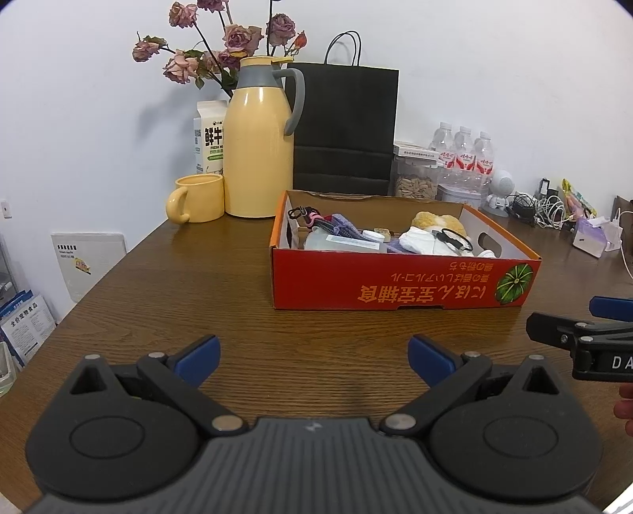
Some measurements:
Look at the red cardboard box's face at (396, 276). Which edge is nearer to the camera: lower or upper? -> Upper.
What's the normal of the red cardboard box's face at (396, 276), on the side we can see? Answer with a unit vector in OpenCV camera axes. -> (0.04, 0.50, -0.87)
